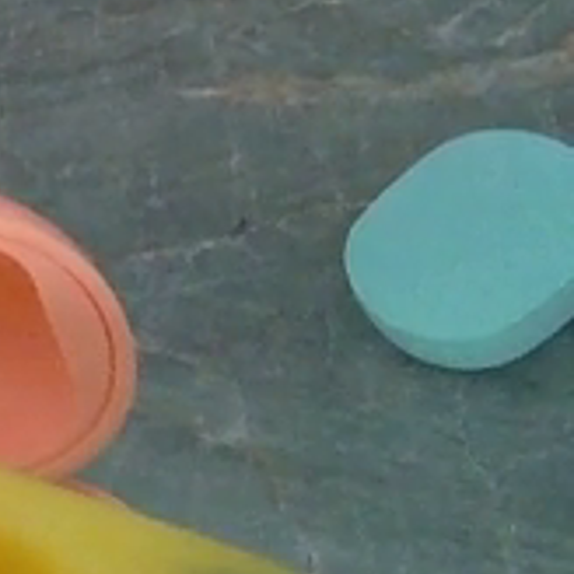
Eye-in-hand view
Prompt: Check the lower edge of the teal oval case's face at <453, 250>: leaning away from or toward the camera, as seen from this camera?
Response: Toward

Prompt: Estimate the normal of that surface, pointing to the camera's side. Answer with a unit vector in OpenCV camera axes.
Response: x=-0.18, y=-0.38, z=-0.91

